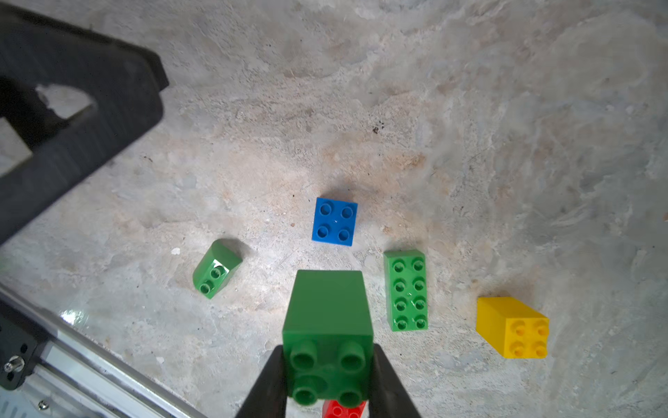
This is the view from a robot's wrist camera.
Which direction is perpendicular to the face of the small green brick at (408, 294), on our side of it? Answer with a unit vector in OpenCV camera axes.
[0.01, 0.08, -1.00]

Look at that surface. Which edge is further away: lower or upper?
the lower edge

